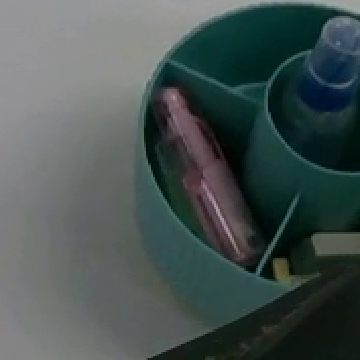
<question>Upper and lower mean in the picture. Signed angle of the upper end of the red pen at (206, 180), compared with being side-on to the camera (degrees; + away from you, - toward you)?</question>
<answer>6</answer>
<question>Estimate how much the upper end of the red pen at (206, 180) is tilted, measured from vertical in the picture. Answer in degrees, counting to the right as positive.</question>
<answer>-25</answer>
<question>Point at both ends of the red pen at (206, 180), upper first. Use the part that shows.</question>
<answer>(163, 89) and (247, 267)</answer>
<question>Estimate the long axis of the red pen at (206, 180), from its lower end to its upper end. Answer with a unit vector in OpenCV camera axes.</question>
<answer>[-0.39, -0.91, 0.12]</answer>
